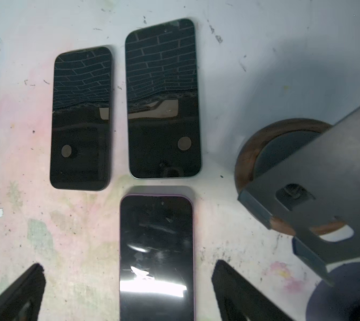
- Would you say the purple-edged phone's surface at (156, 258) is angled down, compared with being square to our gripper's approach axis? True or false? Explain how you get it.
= Normal (right, down, forward): [0.04, -0.07, -1.00]
Fingers: [-0.27, -0.42, 0.87]
Result: False
